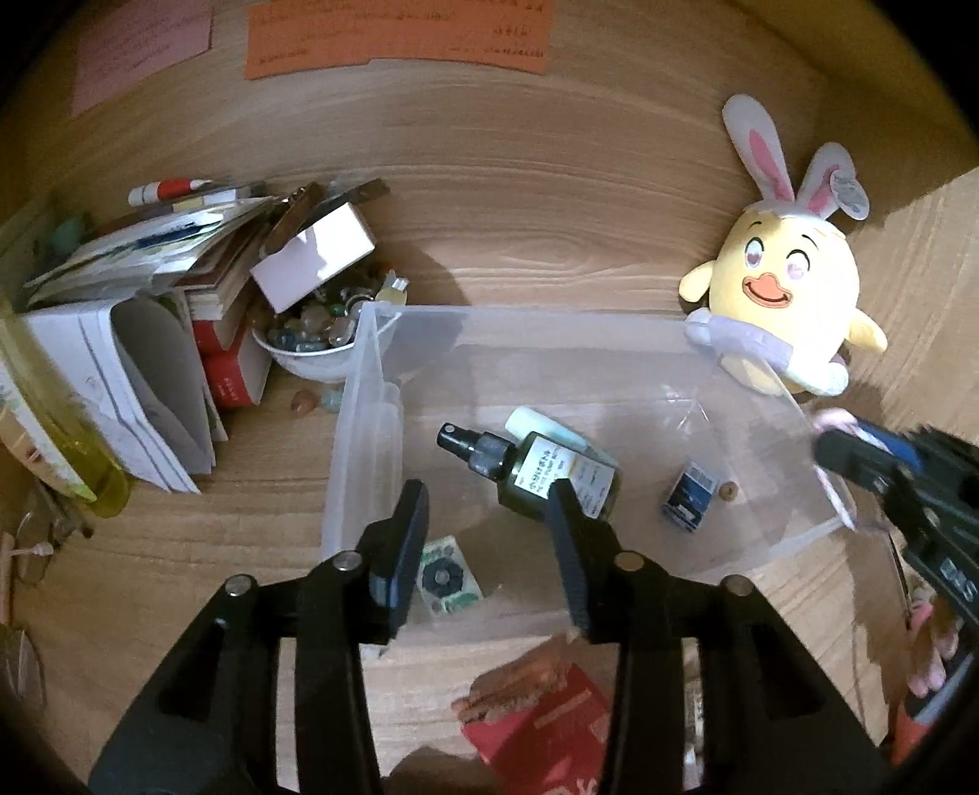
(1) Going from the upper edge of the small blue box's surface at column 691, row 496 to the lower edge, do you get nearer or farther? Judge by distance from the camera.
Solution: Nearer.
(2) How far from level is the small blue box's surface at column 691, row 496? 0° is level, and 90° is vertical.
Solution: 1°.
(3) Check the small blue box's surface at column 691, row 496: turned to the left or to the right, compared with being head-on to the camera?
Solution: To the right.
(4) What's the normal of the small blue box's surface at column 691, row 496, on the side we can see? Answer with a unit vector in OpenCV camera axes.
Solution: x=0.10, y=-0.67, z=-0.74
